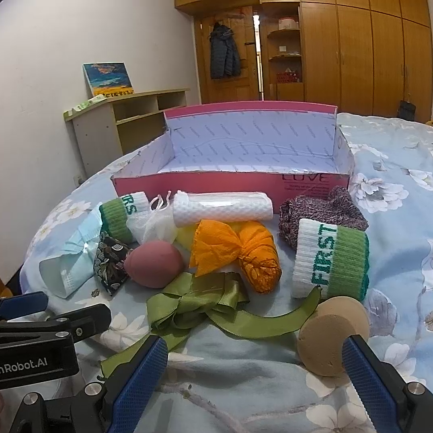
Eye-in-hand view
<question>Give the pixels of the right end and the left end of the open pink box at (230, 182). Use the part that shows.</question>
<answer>(347, 192) and (113, 186)</answer>
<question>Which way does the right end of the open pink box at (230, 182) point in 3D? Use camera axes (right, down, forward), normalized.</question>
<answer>[0.94, 0.06, -0.33]</answer>
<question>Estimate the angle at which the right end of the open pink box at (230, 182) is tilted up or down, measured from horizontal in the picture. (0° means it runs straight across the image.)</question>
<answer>2° down.</answer>
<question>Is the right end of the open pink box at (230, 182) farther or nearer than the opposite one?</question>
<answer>Nearer.</answer>
